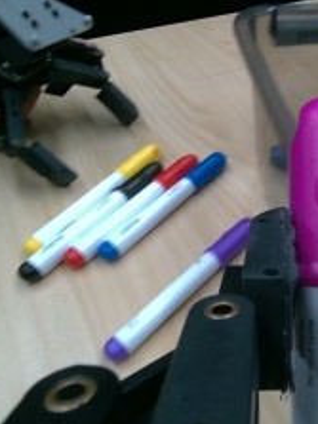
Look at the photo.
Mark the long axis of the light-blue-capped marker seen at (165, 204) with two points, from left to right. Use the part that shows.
(100, 256) and (225, 157)
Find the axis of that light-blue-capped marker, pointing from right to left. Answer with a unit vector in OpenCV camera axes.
(-0.70, 0.58, -0.43)
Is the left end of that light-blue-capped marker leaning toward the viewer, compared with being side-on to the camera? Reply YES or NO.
YES
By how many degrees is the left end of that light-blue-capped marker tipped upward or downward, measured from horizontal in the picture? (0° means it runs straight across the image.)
38° down.
